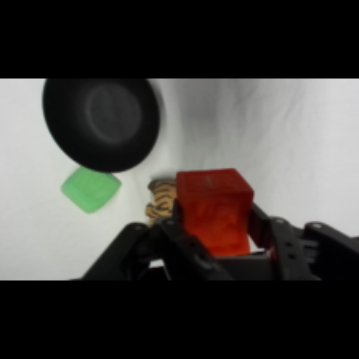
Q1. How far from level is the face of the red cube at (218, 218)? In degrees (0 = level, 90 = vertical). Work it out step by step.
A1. Normal (right, down, forward): [0.04, 0.27, -0.96]
Up: [-0.06, 0.36, -0.93]
Result: 8°

